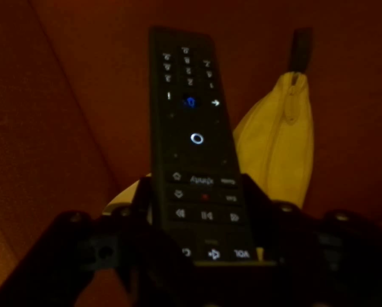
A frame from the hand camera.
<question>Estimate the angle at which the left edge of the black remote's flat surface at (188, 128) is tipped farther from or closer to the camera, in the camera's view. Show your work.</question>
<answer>Normal (right, down, forward): x=0.26, y=-0.48, z=-0.84
Result: 17 deg closer to the camera</answer>
